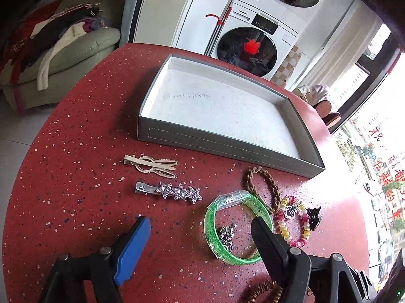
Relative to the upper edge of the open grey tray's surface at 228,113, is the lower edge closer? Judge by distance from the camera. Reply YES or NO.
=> YES
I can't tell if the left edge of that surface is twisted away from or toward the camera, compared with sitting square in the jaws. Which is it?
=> toward
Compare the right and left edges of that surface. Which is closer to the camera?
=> left
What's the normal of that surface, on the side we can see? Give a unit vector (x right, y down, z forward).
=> [0.32, -0.59, -0.74]
